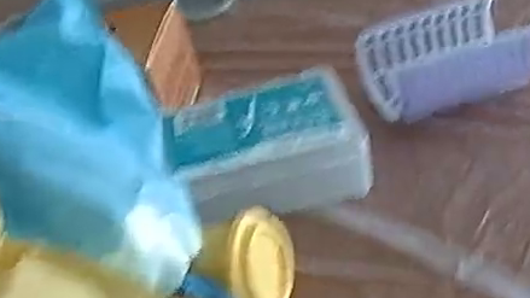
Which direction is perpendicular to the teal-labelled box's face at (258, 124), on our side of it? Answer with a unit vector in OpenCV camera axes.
(-0.17, -0.75, -0.64)
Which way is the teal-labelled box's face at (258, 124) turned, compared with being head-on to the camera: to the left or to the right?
Left.
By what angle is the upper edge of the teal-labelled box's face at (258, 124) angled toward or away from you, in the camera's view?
Away by 52 degrees.
